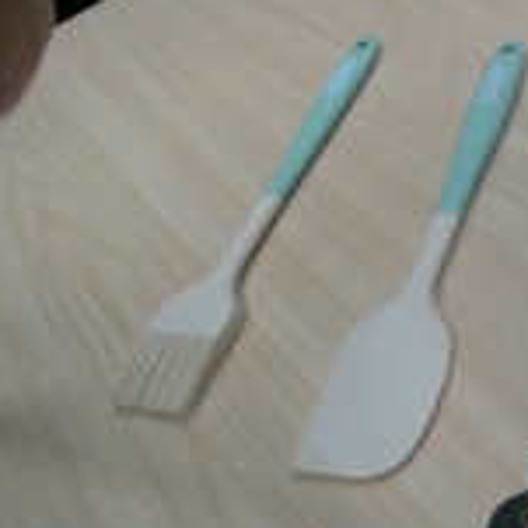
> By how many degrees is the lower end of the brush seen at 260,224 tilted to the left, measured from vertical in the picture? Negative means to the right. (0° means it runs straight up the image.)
31
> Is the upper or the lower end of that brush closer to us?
The lower end
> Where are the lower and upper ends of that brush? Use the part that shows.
142,418 and 373,38
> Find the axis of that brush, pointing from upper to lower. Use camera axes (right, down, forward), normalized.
[-0.43, 0.77, -0.48]
